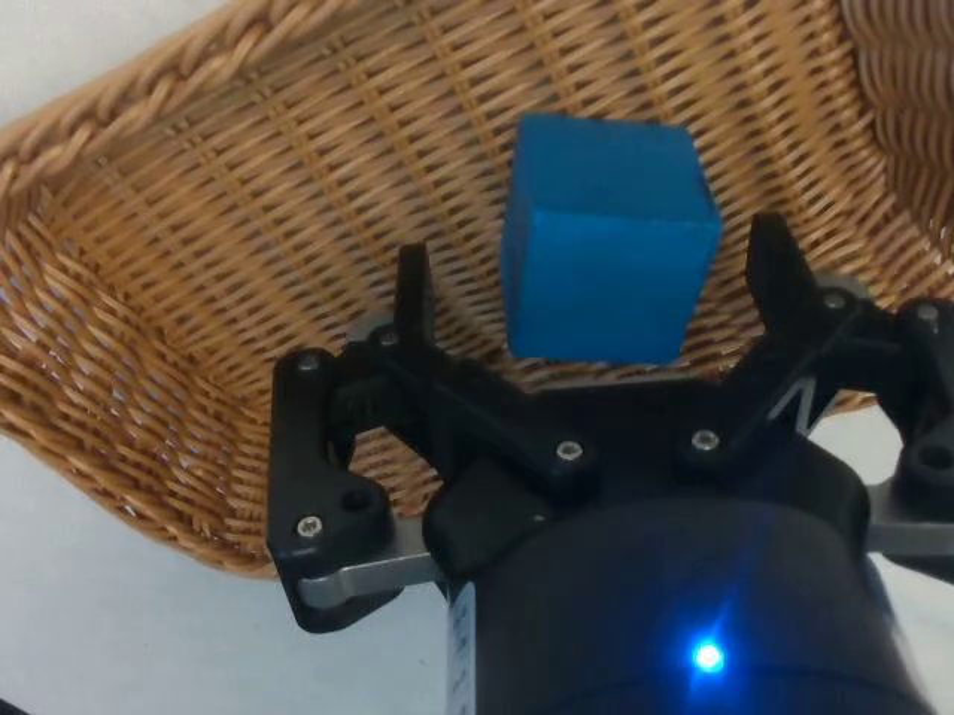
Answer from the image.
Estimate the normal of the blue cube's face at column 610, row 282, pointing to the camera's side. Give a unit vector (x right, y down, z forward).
(-0.07, 0.69, -0.72)

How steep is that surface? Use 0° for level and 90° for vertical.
6 degrees

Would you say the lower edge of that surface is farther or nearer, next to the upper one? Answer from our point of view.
farther

